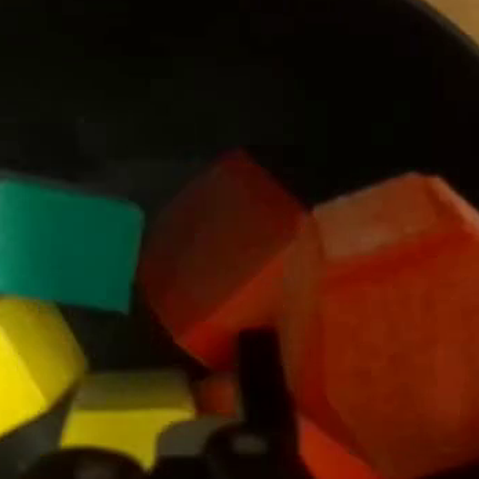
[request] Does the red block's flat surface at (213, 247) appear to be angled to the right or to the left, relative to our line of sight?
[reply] Left
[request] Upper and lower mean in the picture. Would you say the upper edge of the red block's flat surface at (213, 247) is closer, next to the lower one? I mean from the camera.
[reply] No
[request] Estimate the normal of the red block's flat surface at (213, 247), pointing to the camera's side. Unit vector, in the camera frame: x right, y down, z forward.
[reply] [-0.60, -0.62, -0.50]
